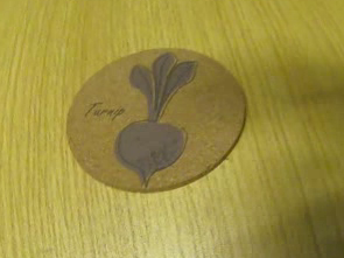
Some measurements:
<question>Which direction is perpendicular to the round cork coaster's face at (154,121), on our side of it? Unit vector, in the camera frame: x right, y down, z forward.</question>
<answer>[-0.15, -0.45, -0.88]</answer>
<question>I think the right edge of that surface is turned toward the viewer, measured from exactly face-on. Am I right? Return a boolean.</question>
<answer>True</answer>
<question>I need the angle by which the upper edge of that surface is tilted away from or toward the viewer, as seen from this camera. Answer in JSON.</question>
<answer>{"direction": "away", "degrees": 28}</answer>
